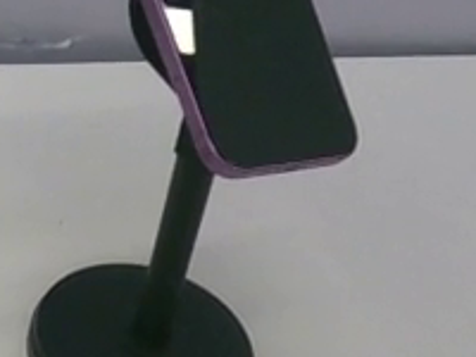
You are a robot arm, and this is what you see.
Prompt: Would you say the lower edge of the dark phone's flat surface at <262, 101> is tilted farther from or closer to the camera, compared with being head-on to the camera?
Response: Closer to the camera

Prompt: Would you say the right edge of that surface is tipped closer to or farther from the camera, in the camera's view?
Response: Farther from the camera

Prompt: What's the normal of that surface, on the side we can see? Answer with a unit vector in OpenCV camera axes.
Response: (0.54, -0.38, -0.75)

